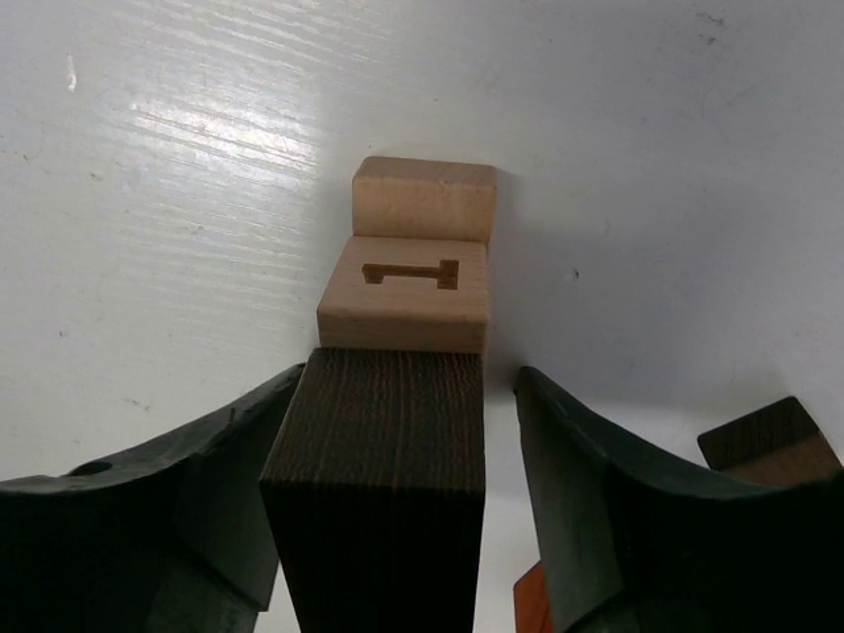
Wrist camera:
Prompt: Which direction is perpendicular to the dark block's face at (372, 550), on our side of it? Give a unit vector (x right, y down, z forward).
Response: [-0.09, 0.52, -0.85]

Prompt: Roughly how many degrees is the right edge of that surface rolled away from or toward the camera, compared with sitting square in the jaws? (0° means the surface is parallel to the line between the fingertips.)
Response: Toward by 3 degrees.

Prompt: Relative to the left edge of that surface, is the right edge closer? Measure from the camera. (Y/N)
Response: Y

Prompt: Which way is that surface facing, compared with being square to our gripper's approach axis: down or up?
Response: Up.

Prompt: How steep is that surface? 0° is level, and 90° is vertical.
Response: 2 degrees.

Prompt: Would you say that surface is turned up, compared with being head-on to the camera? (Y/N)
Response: N

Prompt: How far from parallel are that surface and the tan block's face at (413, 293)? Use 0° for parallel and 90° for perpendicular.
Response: 87 degrees.

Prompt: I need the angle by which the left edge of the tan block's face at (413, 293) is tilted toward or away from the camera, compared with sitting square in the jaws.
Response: Toward by 2 degrees.

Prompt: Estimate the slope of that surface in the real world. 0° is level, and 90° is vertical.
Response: 90 degrees.

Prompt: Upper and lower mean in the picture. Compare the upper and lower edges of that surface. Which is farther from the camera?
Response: Upper.

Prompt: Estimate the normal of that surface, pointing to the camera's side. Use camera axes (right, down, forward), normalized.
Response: [0.02, -0.83, -0.56]

